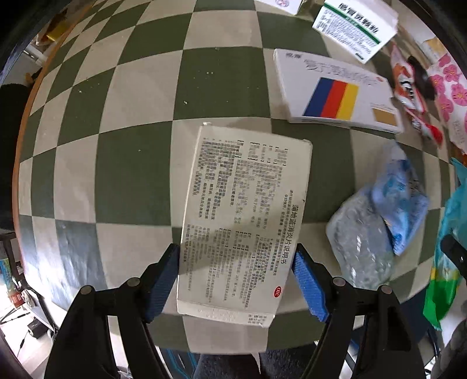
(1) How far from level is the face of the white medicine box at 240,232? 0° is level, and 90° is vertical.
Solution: 4 degrees
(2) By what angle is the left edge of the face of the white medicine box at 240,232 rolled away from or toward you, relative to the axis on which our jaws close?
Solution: 3 degrees away
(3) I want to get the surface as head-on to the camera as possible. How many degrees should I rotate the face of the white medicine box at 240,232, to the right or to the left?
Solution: turn it 1 degree right
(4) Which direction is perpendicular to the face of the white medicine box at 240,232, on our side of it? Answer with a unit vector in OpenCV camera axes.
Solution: (-0.05, -0.04, -1.00)
